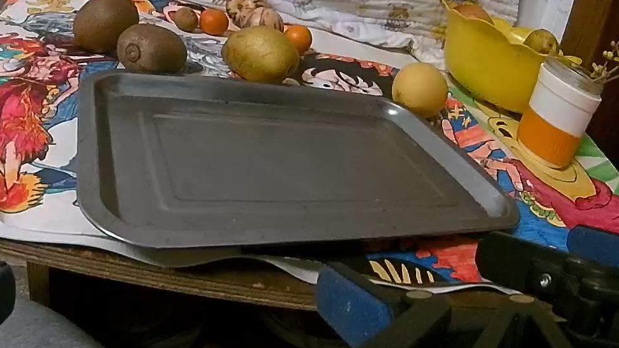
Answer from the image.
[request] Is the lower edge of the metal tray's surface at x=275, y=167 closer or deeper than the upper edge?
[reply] closer
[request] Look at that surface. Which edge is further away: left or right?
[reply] the right edge
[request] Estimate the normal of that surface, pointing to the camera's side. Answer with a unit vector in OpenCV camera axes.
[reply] (0.30, -0.82, -0.49)
